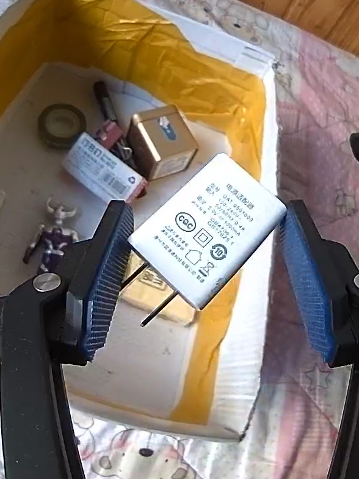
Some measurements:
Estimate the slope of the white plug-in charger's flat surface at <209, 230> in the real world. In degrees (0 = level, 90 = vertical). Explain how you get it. Normal (right, down, forward): x=0.04, y=-0.22, z=-0.97
Up: x=0.29, y=-0.34, z=-0.89
Result: 17°
